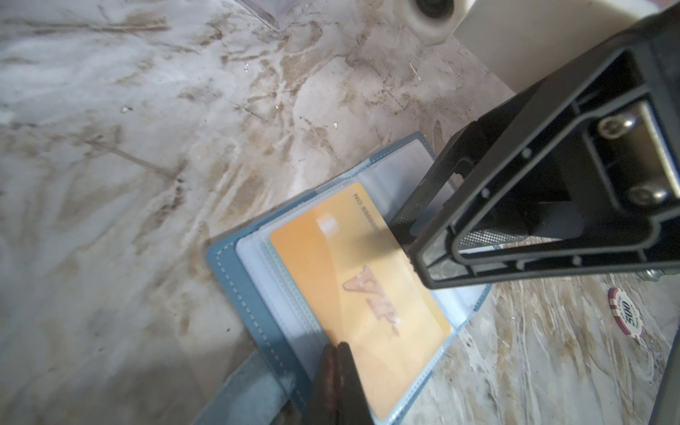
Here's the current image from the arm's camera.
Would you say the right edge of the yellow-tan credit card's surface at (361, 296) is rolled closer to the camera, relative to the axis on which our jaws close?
No

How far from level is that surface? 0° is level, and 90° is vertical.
3°

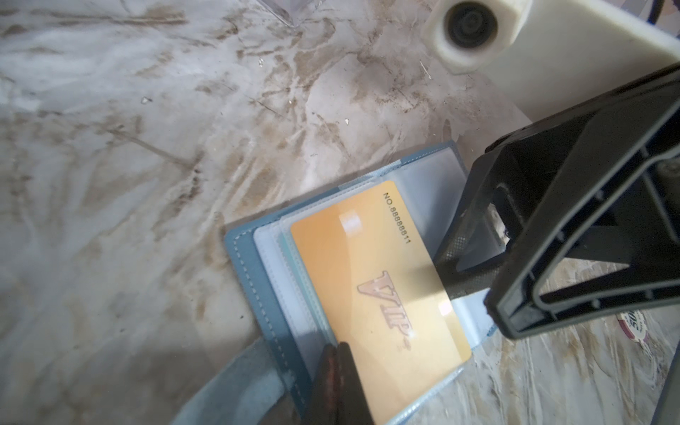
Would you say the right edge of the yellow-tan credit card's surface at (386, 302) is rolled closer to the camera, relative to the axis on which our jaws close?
No

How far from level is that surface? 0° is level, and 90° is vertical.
13°

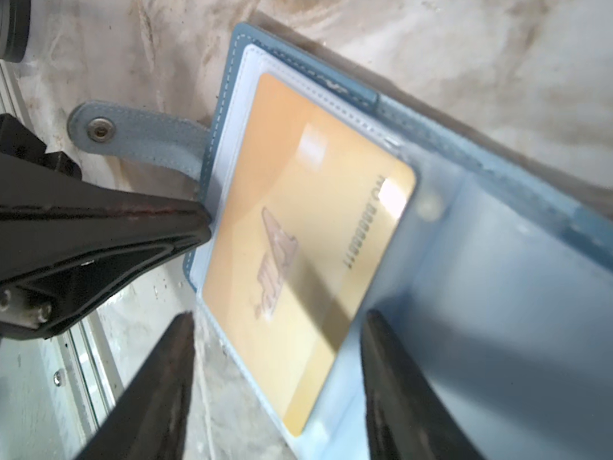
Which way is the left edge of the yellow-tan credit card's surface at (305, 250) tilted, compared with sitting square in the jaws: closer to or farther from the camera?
Farther

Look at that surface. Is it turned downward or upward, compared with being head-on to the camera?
Down

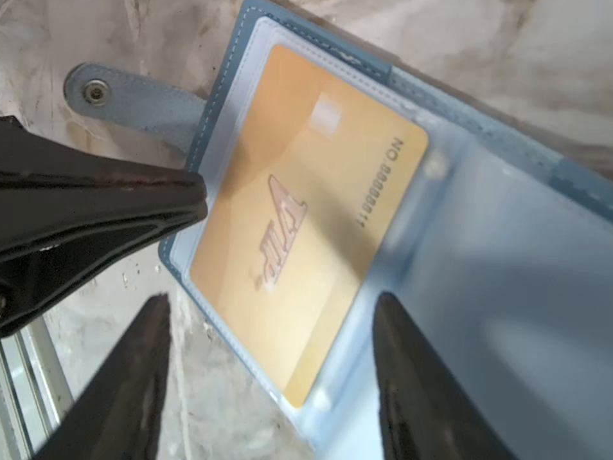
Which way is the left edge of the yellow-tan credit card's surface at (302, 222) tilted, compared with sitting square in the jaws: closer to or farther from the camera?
Farther

